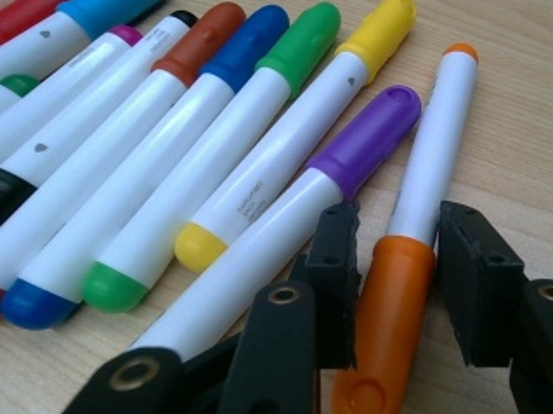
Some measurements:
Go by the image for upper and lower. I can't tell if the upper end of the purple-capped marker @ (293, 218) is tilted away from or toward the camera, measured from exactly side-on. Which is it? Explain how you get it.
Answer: Ends: upper (412, 90); lower (155, 365)
Axis, lower to upper (right, down, forward): x=0.67, y=-0.70, z=0.24
Result: away
